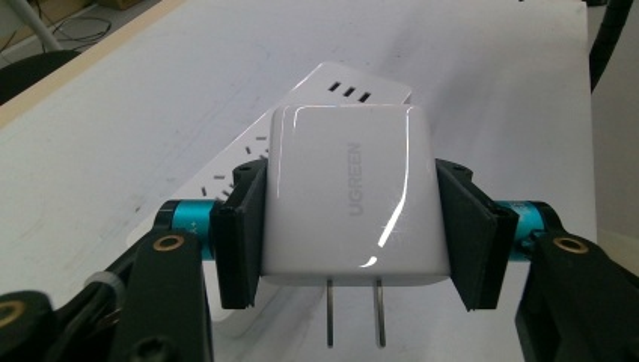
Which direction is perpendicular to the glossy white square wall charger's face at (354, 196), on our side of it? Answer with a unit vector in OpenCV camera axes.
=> x=-0.09, y=-0.36, z=-0.93
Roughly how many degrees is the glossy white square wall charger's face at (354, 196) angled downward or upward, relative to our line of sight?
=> Upward by 18°
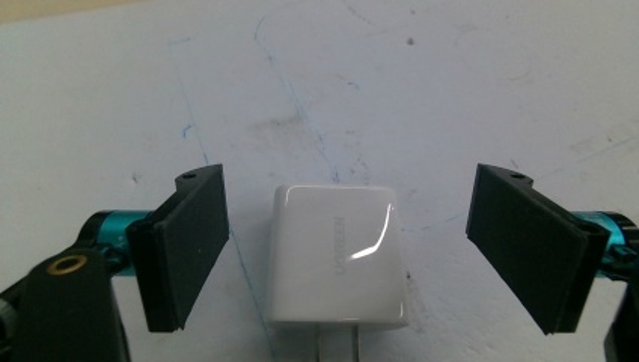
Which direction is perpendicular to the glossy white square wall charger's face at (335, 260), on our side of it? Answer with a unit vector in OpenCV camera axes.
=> x=0.05, y=-0.51, z=-0.86
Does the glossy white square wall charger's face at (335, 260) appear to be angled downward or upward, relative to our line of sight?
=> Upward
